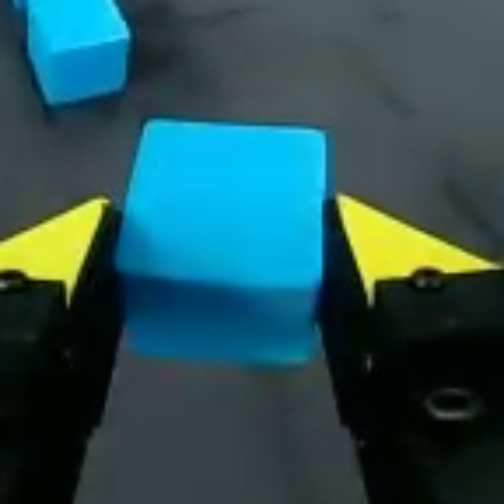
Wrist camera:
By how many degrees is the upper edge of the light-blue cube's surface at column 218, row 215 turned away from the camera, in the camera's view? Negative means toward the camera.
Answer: 38
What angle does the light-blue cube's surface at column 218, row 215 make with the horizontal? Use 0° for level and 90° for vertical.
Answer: 16 degrees
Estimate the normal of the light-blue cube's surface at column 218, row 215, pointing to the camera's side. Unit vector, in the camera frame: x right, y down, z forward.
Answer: (-0.03, -0.57, -0.82)
